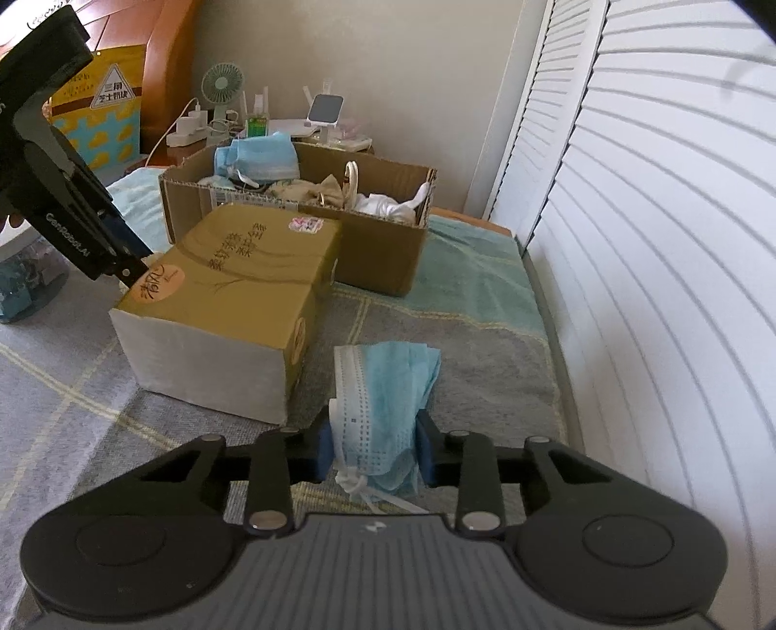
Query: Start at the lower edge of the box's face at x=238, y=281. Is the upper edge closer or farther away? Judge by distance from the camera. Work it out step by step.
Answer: Normal (right, down, forward): (0.21, -0.75, -0.63)
Result: Farther away.
